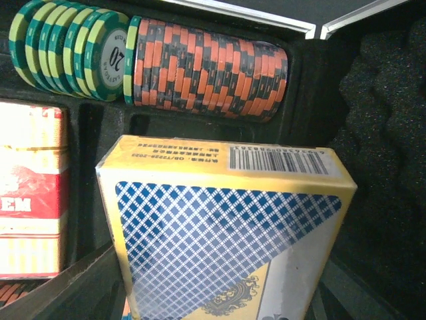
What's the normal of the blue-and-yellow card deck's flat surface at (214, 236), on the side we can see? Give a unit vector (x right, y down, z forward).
(-0.05, 0.47, -0.88)
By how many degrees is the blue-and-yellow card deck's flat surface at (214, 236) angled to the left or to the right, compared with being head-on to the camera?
3° left.
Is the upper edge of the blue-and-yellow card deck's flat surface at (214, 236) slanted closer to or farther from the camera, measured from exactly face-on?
Closer.
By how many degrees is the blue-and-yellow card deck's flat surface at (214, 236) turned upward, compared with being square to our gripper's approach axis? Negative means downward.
-2
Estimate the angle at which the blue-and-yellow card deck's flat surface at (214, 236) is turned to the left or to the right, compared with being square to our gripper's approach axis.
2° left.
